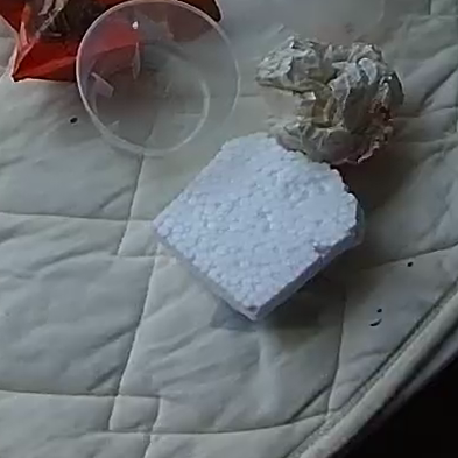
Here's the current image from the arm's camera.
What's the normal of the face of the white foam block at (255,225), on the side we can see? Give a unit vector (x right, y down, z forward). [-0.12, -0.39, -0.91]
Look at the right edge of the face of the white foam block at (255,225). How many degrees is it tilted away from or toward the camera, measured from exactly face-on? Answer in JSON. {"direction": "toward", "degrees": 6}
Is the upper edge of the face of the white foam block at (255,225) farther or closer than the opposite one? farther
